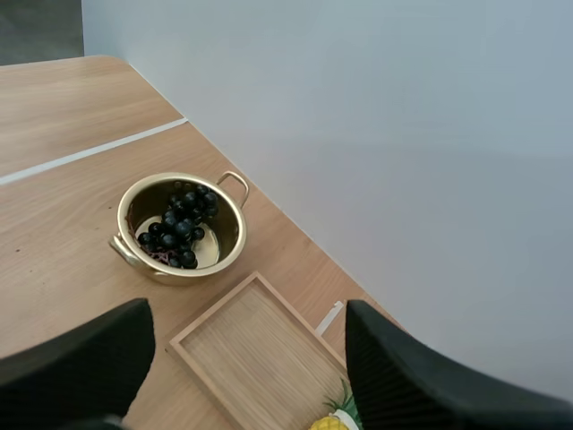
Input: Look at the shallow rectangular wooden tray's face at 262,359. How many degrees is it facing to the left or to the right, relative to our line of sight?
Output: 21° to the right
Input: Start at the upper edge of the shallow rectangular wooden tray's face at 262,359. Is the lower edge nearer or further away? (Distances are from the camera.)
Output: nearer
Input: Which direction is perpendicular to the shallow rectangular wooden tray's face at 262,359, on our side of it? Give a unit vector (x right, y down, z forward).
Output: x=0.40, y=-0.59, z=-0.70
